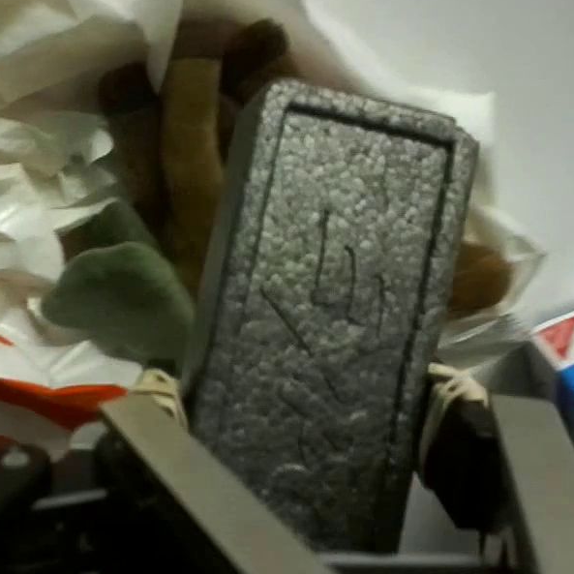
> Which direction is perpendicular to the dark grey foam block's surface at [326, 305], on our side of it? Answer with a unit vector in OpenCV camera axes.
x=0.28, y=-0.06, z=-0.96
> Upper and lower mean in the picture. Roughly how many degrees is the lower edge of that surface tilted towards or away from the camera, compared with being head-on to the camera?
2 degrees towards
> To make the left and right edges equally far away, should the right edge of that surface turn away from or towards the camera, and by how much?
Turn it 19 degrees towards the camera
